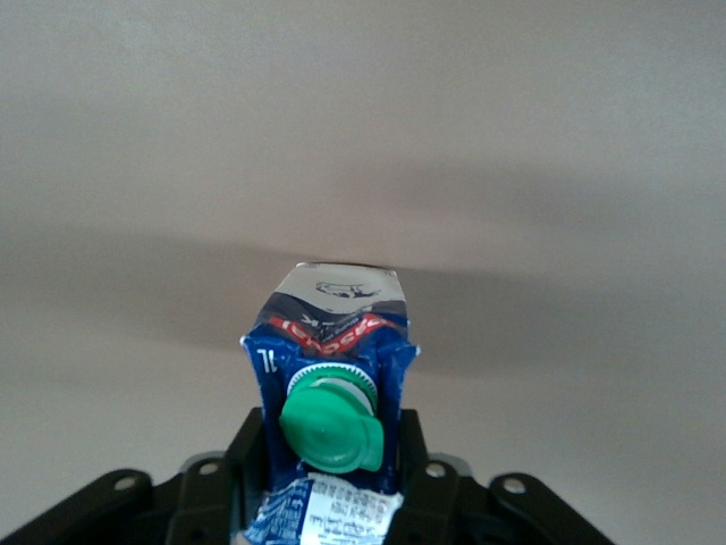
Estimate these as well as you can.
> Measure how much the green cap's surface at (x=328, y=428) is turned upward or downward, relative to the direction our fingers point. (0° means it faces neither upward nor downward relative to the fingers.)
down by 1 deg
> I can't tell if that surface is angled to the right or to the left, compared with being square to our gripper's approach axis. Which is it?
left
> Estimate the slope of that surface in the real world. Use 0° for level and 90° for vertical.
17 deg
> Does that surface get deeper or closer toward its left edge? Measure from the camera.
deeper
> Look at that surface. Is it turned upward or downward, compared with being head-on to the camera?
down
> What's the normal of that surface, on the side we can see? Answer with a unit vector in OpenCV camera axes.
x=-0.21, y=0.13, z=-0.97
